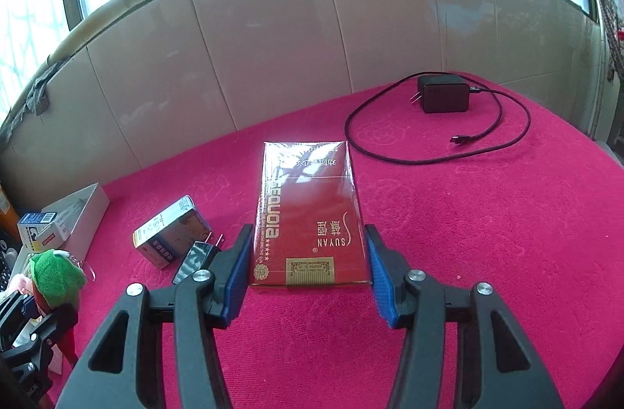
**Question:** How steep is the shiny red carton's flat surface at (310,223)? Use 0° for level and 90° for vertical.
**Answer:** 18 deg

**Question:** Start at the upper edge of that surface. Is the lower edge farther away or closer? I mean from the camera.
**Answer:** closer

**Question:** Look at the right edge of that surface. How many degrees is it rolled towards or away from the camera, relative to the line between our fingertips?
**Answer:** 0 deg

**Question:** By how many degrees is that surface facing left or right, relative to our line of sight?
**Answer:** 0 deg

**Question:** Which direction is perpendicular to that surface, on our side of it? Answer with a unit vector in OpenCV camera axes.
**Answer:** (0.01, -0.52, -0.85)

